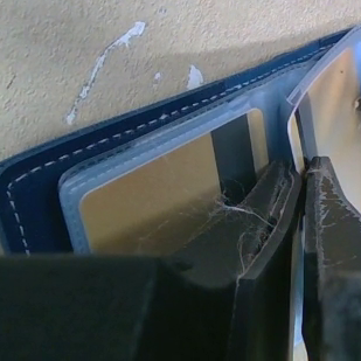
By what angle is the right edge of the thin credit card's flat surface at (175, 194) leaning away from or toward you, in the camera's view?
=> Away by 28°.
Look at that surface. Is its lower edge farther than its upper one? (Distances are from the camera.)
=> Yes.
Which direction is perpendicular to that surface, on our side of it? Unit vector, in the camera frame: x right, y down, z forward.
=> [0.46, 0.27, -0.85]
